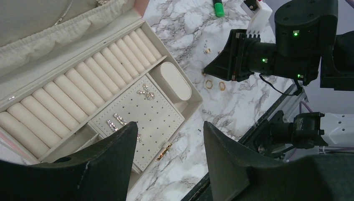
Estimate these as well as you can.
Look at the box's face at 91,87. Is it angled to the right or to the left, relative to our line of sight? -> To the right
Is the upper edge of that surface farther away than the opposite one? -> Yes
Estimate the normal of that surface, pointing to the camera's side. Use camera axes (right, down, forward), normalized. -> x=0.55, y=-0.16, z=-0.82
